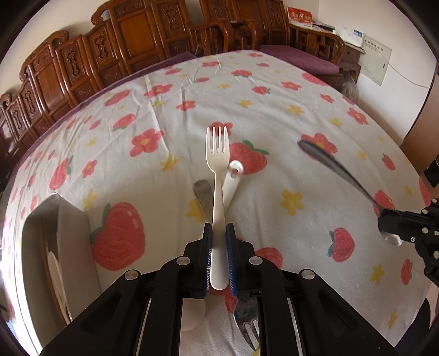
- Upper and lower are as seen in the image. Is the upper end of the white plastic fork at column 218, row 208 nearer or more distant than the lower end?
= more distant
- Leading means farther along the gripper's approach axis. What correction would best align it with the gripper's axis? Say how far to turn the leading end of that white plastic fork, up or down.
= turn it 41 deg down
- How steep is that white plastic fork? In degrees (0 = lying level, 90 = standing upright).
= 3 deg
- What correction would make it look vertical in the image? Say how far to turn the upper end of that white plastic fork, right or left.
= turn it 1 deg right
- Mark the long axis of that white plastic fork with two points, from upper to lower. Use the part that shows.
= column 217, row 126 and column 219, row 289
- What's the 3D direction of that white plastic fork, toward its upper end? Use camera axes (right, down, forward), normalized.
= [-0.02, -0.80, 0.60]
